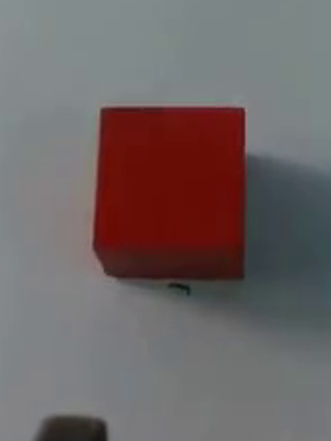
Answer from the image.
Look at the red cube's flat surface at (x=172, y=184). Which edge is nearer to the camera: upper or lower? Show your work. Normal (right, down, forward): [-0.09, -0.27, -0.96]
Result: lower
